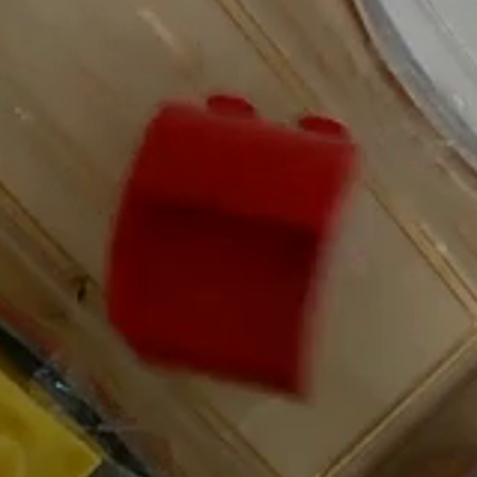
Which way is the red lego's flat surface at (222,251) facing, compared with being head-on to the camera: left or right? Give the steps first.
Normal (right, down, forward): (0.26, 0.20, -0.95)
Result: Right.
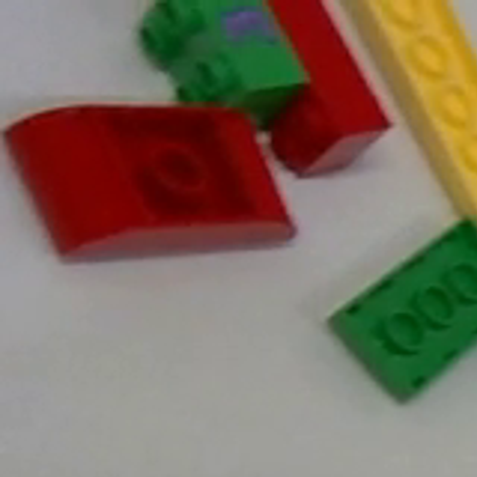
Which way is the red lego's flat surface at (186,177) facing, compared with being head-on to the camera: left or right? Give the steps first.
Normal (right, down, forward): (0.39, -0.37, -0.84)
Result: Right.
